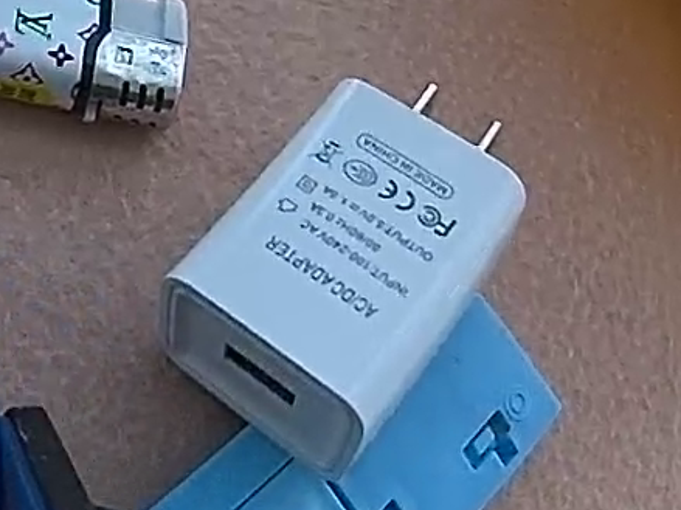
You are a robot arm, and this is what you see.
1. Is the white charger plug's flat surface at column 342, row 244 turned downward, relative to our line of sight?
no
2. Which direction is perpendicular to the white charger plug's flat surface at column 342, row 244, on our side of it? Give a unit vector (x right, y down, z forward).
x=0.15, y=-0.57, z=-0.81
